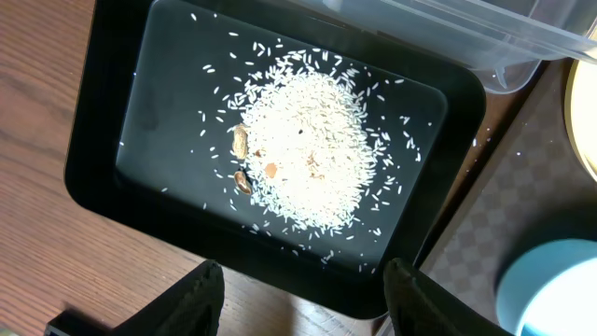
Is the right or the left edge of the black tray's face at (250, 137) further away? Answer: left
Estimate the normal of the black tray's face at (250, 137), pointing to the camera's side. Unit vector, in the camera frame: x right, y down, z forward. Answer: [-0.15, 0.17, -0.97]
